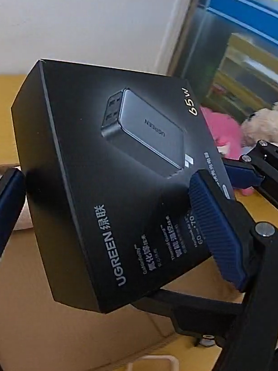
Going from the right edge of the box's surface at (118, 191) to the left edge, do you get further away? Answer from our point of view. Nope.
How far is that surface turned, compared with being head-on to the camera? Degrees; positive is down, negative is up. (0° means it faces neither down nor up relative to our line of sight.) -12
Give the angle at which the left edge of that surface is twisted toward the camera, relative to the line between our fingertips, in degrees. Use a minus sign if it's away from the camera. 32
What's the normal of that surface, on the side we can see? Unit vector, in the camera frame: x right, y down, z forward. (0.62, -0.19, -0.76)
